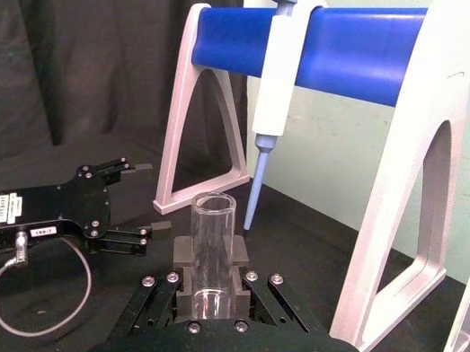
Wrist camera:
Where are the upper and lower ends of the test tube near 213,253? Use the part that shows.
216,192 and 210,320
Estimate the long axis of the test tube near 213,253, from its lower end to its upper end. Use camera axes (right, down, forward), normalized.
(0.05, -0.98, -0.18)
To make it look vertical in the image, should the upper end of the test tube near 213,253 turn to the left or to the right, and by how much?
turn it left by 2 degrees
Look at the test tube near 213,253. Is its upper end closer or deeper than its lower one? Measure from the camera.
closer
